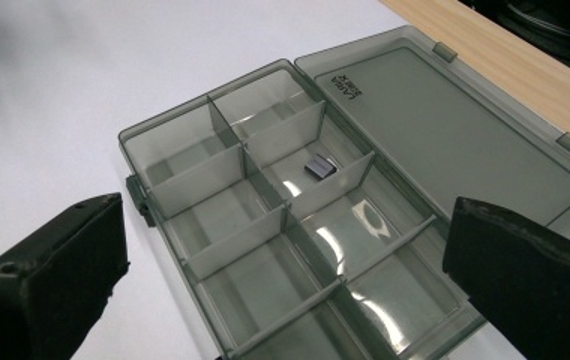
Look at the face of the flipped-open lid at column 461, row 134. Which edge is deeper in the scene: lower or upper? Upper.
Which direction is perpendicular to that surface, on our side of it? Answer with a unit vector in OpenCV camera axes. [0.02, -0.47, -0.88]
